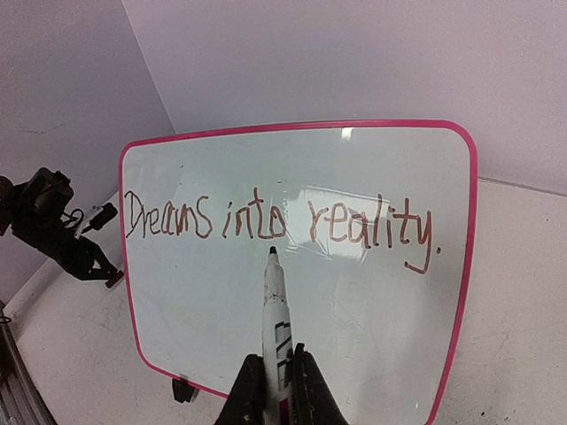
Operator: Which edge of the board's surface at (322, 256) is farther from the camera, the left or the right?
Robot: Left.
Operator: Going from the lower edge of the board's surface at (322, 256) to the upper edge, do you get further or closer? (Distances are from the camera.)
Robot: Closer.
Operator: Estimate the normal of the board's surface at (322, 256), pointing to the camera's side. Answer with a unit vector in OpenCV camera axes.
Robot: [-0.36, 0.11, -0.93]
